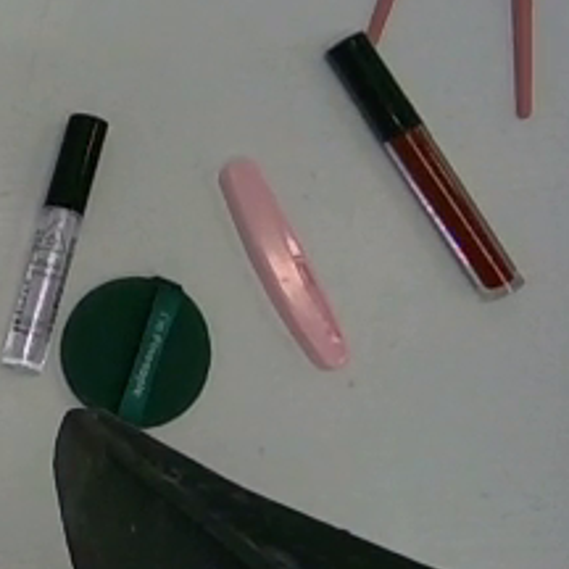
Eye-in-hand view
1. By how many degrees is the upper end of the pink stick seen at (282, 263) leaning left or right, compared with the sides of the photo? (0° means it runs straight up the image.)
left by 27 degrees
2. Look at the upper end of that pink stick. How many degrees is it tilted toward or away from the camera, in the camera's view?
toward the camera by 6 degrees
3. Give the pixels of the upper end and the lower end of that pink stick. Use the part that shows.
(229, 161) and (336, 369)
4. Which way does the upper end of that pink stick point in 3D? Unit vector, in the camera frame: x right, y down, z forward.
x=-0.42, y=-0.90, z=-0.12
